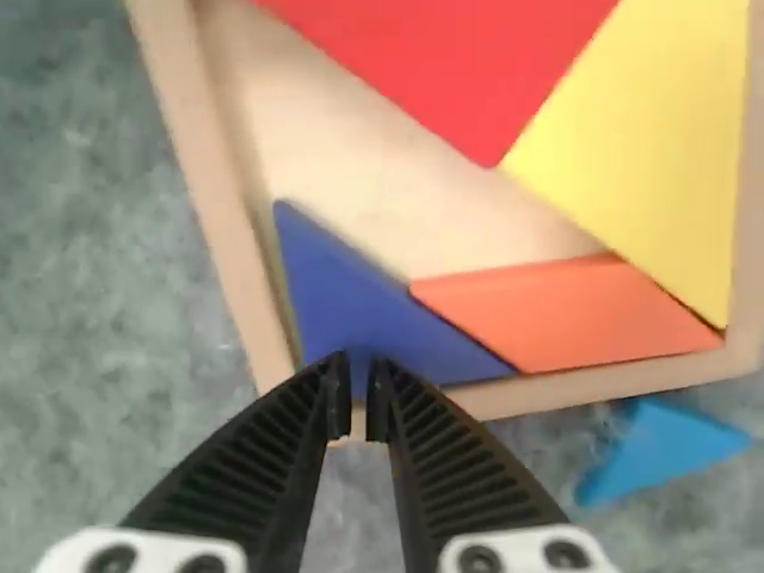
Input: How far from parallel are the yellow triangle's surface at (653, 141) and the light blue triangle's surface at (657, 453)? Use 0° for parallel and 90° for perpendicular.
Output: 7°
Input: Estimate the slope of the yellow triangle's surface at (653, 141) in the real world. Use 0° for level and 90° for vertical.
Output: 2°
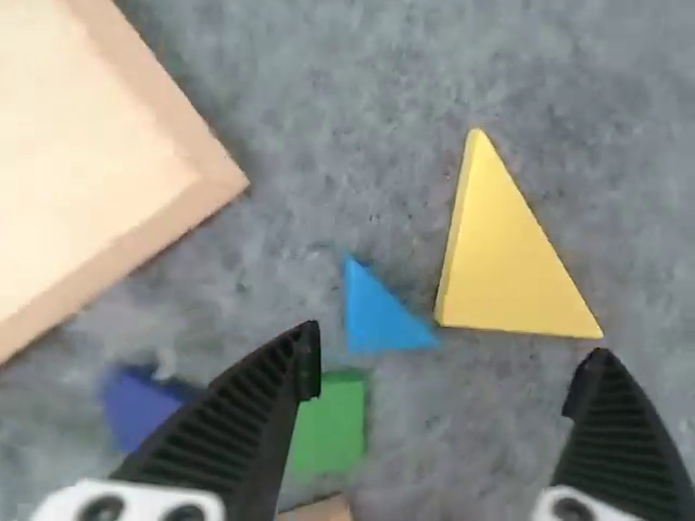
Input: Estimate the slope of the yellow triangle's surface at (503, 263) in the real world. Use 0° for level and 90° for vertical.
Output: 1°
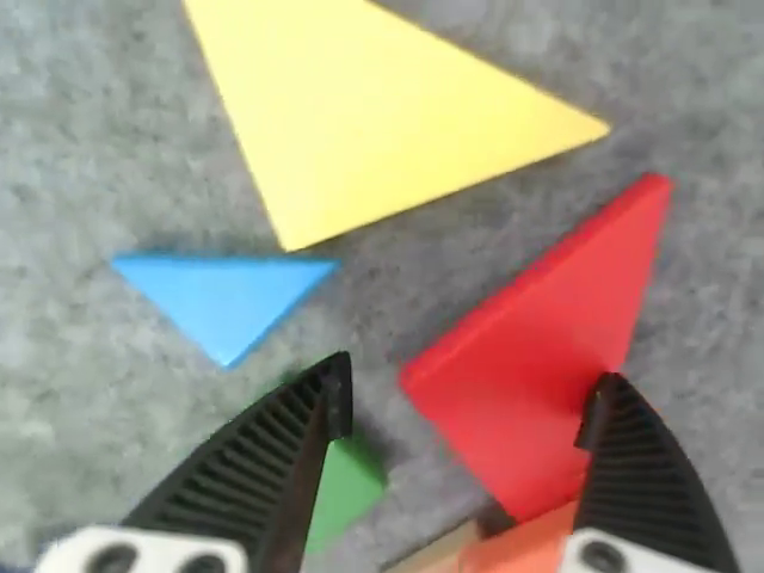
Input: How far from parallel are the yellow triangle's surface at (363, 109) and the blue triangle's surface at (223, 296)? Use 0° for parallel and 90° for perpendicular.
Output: 1°
